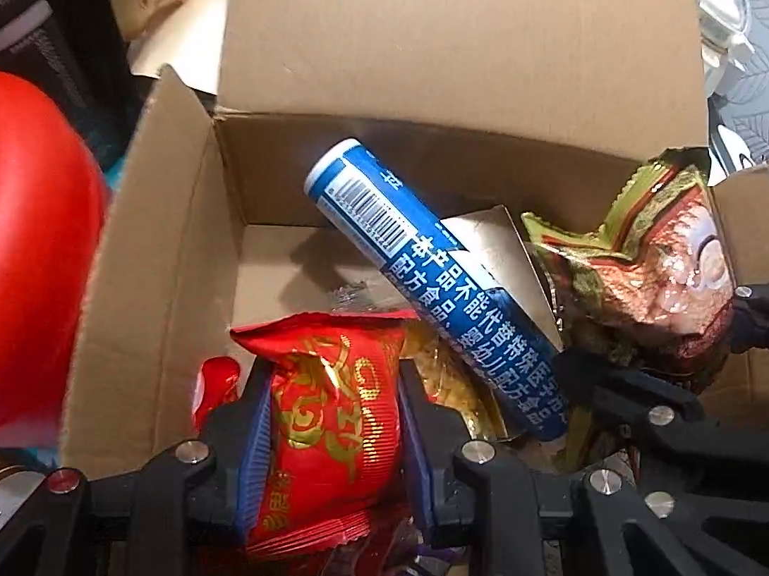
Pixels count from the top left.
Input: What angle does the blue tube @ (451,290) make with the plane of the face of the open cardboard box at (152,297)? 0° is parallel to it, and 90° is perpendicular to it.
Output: 45°.
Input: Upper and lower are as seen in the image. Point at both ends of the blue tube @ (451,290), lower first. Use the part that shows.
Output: (572,429) and (321,156)
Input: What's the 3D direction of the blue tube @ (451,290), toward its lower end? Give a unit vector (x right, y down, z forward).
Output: x=0.68, y=0.73, z=0.00
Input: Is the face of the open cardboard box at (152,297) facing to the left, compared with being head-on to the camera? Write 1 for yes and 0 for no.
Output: 0
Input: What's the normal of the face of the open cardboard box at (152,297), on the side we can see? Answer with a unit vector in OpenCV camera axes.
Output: x=1.00, y=0.04, z=0.08
